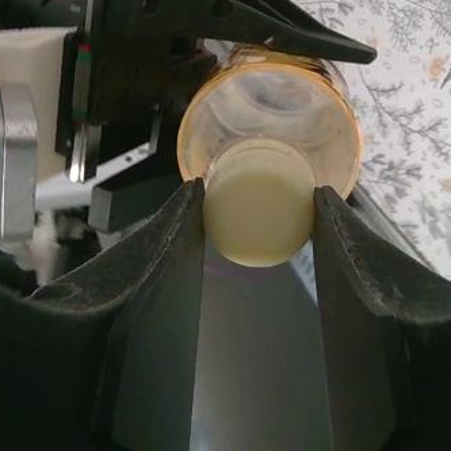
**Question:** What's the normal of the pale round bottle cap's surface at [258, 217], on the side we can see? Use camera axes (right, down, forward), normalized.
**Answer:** (-0.03, 0.44, -0.90)

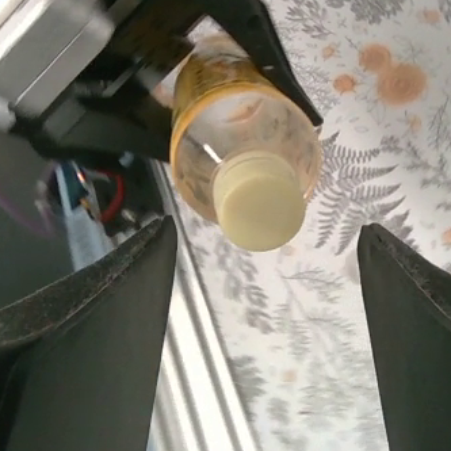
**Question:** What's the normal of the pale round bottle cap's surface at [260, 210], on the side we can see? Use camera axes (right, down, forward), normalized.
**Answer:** (0.09, 0.42, -0.90)

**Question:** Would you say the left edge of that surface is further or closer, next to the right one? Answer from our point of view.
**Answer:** closer

